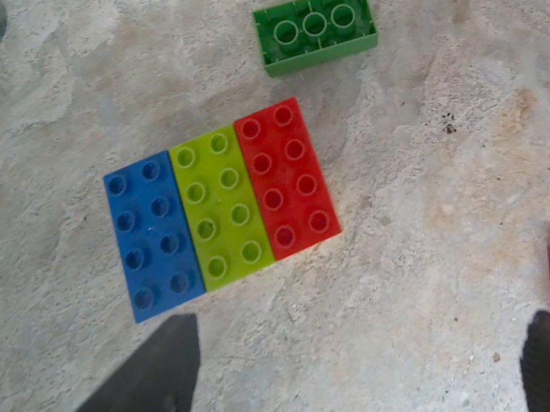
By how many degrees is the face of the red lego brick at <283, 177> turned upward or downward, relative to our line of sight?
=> up by 4°
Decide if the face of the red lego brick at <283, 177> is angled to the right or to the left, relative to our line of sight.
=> left
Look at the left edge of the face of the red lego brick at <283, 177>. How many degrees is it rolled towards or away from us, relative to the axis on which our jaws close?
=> 0°
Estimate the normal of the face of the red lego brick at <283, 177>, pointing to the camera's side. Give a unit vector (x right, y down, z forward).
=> (-0.18, -0.01, -0.98)
